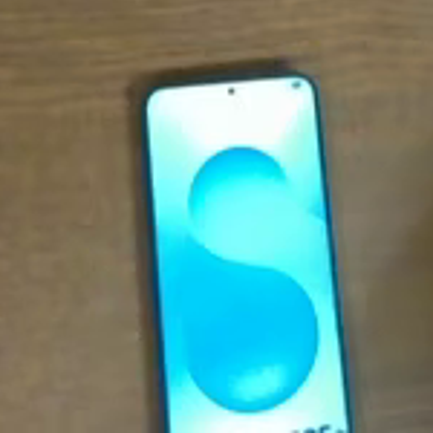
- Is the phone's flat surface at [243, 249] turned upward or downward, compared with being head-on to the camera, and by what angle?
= 7° down.
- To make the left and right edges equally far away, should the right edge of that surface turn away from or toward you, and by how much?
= Turn it 13° toward me.
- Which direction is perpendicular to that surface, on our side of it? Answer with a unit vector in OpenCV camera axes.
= [0.19, 0.08, -0.98]
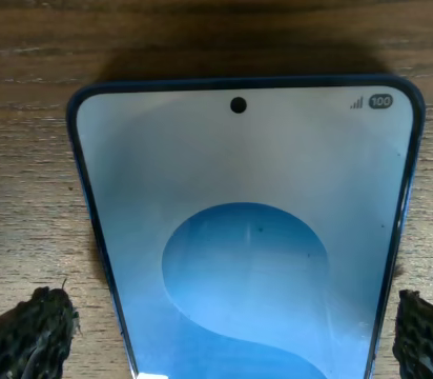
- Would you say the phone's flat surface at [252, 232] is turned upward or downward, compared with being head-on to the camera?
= Down.
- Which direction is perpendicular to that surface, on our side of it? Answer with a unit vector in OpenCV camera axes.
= [-0.11, 0.41, -0.91]
